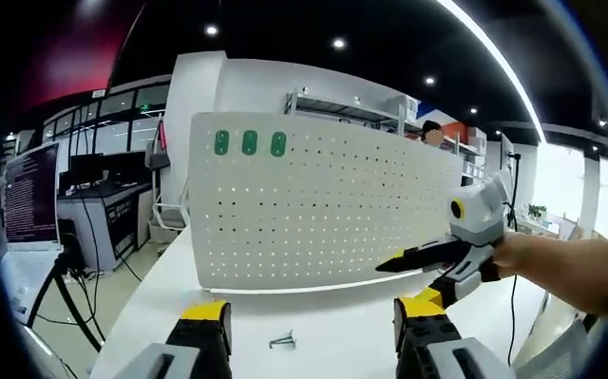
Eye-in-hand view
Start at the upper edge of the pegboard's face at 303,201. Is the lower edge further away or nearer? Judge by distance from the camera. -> Further away.
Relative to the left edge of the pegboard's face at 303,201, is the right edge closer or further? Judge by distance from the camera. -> Further.
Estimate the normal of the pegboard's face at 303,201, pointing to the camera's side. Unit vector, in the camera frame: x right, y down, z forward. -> x=0.22, y=0.16, z=-0.96
